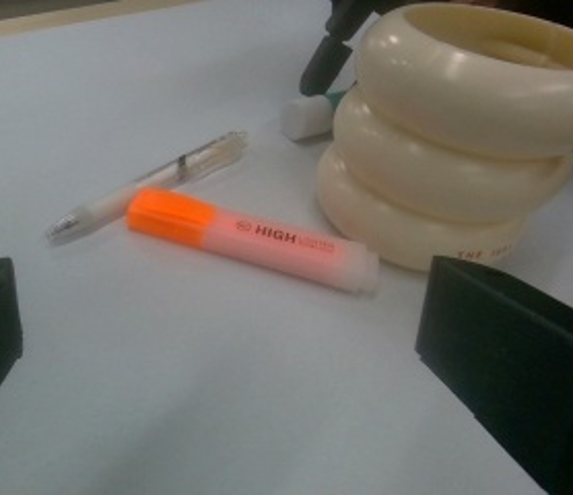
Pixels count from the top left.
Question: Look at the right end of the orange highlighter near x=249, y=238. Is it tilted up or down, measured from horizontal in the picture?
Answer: Down.

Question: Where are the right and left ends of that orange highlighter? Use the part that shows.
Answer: x=378, y=277 and x=130, y=203

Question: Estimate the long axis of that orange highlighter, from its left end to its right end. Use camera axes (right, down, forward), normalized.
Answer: (0.96, 0.29, 0.02)

